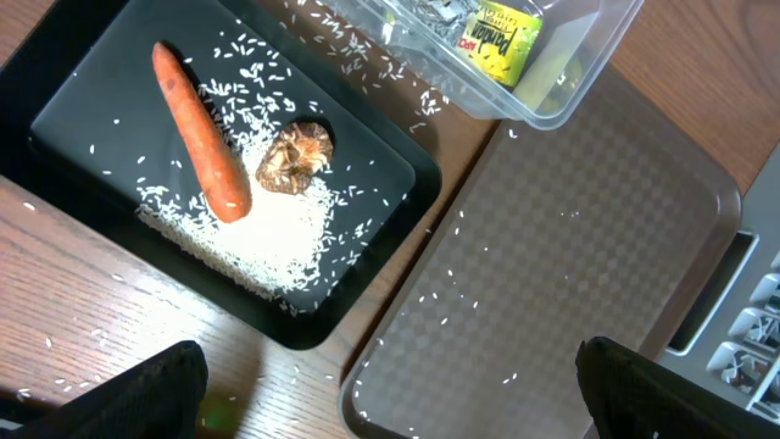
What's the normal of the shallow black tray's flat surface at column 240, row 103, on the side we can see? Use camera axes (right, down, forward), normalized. x=0.21, y=0.16, z=-0.96
